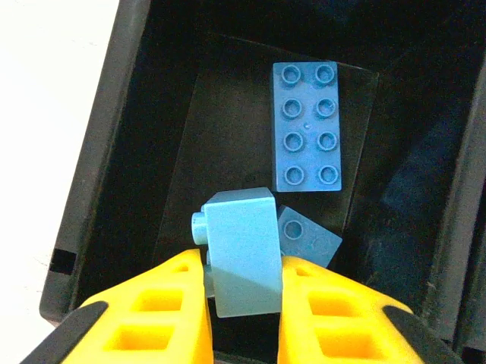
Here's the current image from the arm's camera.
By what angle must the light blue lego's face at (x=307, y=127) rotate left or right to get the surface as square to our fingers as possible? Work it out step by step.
Normal (right, down, forward): [-0.02, -0.02, -1.00]
Fingers: [0.02, -0.50, 0.87]
Result: Turn it right by 1°.
